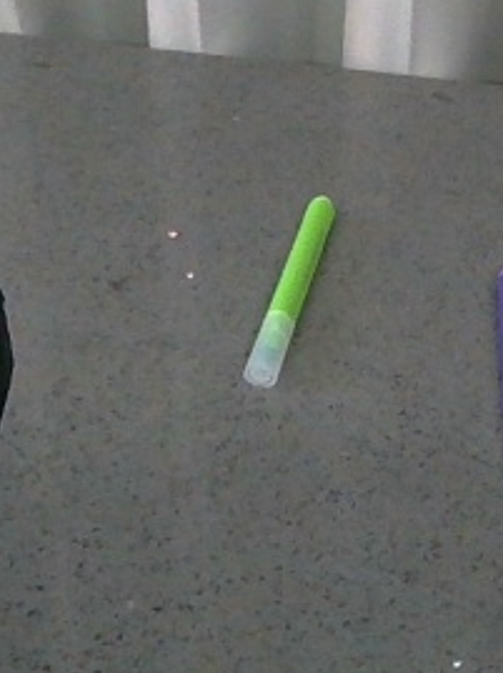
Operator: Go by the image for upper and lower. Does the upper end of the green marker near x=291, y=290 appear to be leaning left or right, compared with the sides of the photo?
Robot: Right
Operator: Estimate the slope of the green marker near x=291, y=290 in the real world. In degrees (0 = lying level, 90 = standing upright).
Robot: 2°
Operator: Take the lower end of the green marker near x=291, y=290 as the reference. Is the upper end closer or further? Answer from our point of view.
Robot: Further
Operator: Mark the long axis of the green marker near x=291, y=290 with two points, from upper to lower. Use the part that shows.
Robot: x=326, y=197 and x=256, y=385
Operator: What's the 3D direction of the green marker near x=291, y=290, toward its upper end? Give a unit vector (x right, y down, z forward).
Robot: [0.28, -0.69, 0.67]
